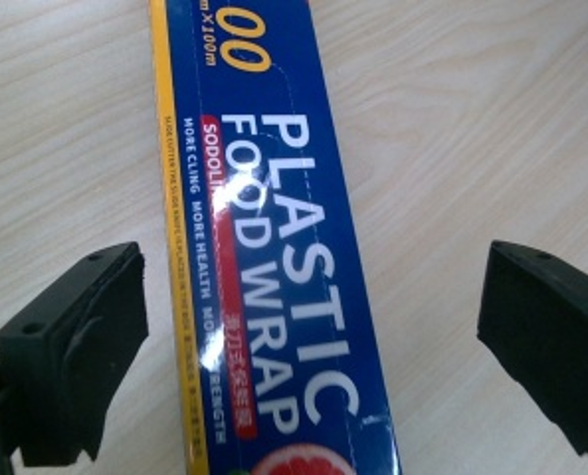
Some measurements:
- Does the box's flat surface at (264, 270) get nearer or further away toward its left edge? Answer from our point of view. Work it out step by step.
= Normal (right, down, forward): (0.23, -0.29, -0.93)
Result: Nearer.
